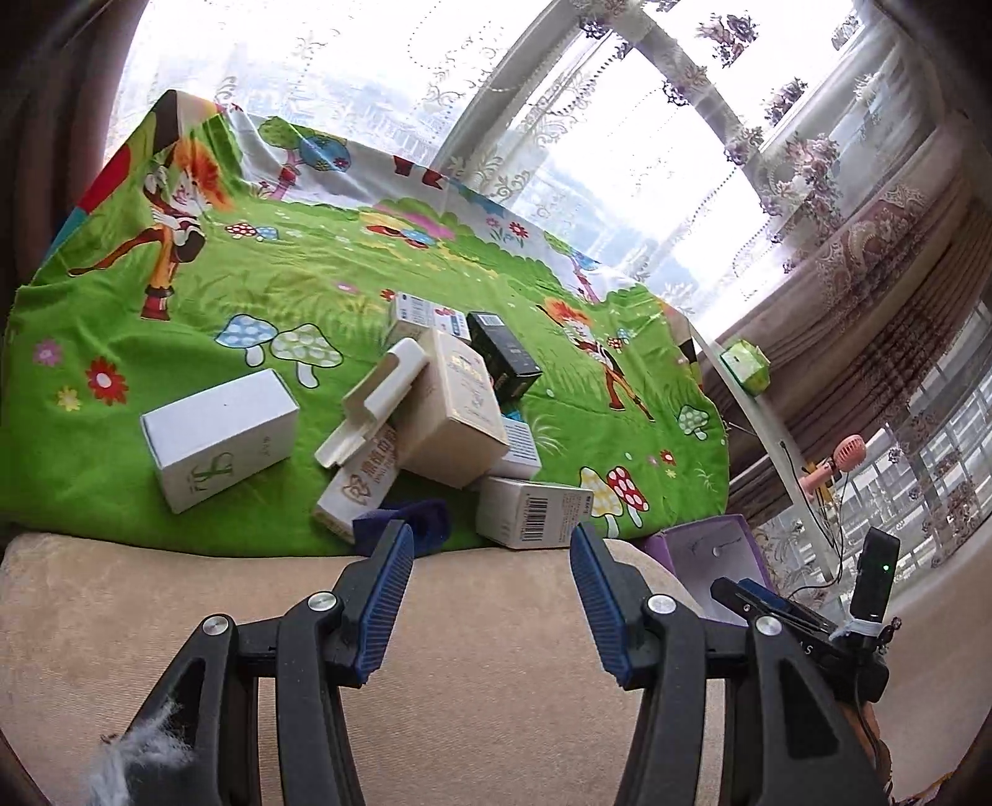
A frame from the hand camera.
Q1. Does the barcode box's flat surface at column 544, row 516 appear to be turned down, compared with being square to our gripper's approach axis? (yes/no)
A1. No

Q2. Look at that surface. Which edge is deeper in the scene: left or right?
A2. The right edge

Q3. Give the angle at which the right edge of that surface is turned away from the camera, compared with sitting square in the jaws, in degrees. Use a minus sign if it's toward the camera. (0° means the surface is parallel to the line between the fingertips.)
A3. 35

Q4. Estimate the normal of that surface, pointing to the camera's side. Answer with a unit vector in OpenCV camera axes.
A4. [0.61, -0.02, -0.80]

